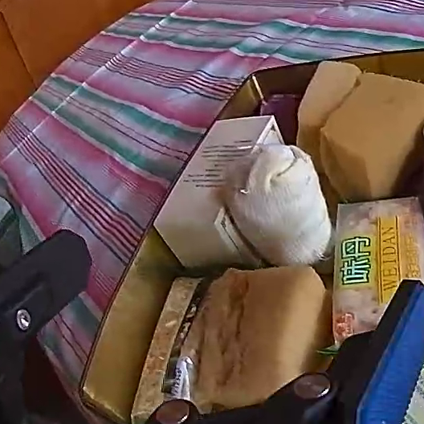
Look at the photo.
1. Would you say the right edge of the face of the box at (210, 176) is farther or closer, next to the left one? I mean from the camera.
Closer.
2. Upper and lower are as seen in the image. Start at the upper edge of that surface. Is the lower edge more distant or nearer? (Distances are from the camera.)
Nearer.
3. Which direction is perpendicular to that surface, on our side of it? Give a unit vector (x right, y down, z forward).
x=-0.45, y=-0.68, z=-0.58
